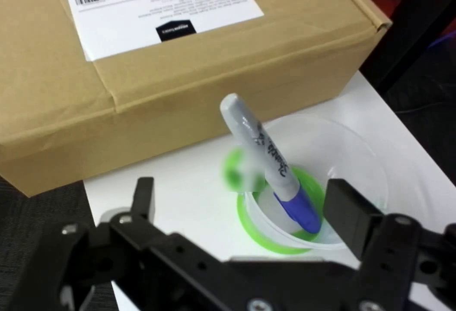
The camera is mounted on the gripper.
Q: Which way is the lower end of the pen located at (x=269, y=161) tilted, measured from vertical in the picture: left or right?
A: Right
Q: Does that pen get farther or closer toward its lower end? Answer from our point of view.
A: Farther
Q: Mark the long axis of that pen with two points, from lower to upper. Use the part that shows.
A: (x=316, y=232) and (x=225, y=96)
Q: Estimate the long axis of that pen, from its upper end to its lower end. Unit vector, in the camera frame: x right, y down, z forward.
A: (0.49, 0.65, 0.58)
